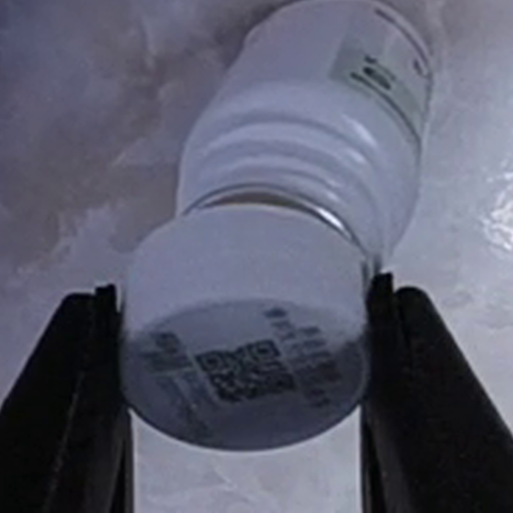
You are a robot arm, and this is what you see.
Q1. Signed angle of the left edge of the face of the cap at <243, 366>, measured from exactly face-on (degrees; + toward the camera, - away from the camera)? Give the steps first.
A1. Normal (right, down, forward): (-0.05, 0.61, -0.79)
Result: -5

